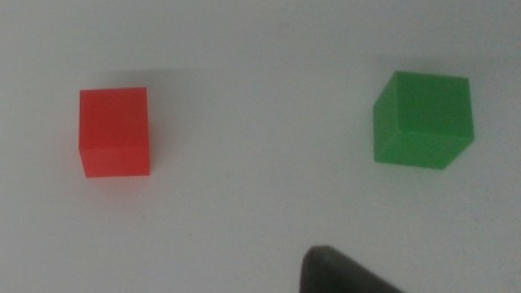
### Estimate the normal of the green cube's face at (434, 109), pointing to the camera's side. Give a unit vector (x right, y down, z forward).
x=0.10, y=-0.47, z=-0.88

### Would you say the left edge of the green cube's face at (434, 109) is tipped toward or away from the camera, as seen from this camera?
toward

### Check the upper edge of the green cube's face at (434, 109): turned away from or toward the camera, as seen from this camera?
away

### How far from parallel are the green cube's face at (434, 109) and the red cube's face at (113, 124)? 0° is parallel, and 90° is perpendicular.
2 degrees

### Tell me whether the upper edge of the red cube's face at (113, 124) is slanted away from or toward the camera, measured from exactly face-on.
away

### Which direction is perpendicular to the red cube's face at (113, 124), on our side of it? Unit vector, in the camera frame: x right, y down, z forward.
x=0.14, y=-0.48, z=-0.87

